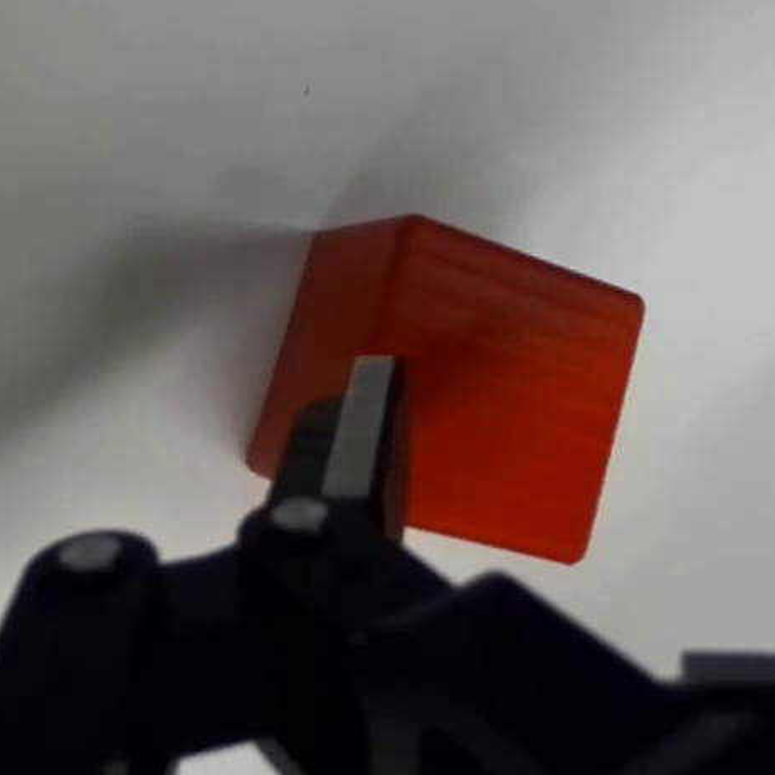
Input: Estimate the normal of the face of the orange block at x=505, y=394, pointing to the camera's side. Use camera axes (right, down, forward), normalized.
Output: [0.36, 0.14, -0.92]
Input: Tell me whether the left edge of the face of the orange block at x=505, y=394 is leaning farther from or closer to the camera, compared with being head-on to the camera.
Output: Closer to the camera
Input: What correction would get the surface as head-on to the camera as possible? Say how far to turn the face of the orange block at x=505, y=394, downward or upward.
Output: Turn it 9° upward
